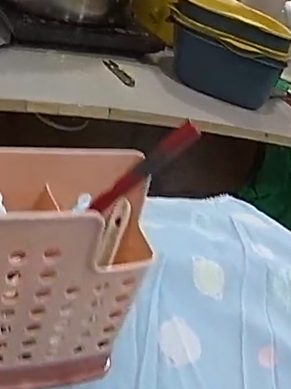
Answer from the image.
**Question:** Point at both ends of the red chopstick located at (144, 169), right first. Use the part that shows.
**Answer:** (196, 126) and (90, 211)

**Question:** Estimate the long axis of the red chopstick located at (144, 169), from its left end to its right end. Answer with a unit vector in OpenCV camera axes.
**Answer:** (0.74, -0.52, -0.43)

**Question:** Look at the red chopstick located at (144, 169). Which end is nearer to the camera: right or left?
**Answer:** right

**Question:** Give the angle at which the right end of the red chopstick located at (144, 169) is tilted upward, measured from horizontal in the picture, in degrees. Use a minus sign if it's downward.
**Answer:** 39

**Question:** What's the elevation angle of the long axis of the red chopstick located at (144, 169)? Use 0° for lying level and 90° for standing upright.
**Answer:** 60°

